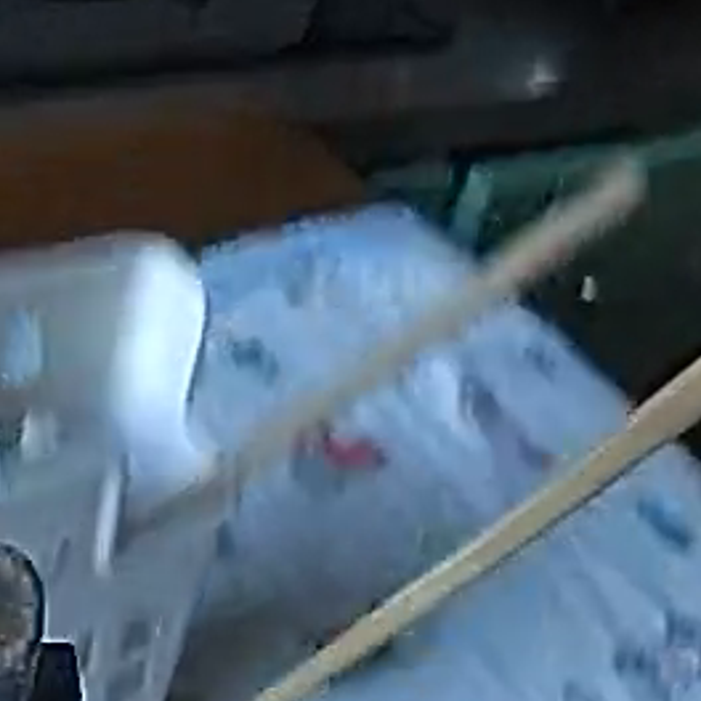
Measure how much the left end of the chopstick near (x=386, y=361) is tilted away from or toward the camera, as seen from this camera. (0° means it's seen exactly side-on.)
Away by 33°
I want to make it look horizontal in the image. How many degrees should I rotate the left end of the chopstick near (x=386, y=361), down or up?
Turn it up by 35°
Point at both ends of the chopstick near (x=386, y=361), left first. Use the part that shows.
(x=121, y=541) and (x=646, y=175)
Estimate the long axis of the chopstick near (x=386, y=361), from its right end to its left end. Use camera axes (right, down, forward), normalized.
(-0.69, 0.49, 0.54)
